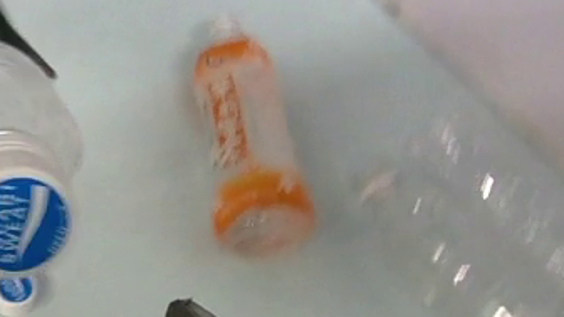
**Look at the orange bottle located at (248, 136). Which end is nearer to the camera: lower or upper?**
The lower end.

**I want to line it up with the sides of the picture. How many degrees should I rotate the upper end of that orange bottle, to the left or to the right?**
Turn it 12° to the right.

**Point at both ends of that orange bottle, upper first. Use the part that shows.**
(222, 18) and (273, 253)

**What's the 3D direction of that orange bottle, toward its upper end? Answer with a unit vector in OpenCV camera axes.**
(-0.19, -0.78, 0.60)

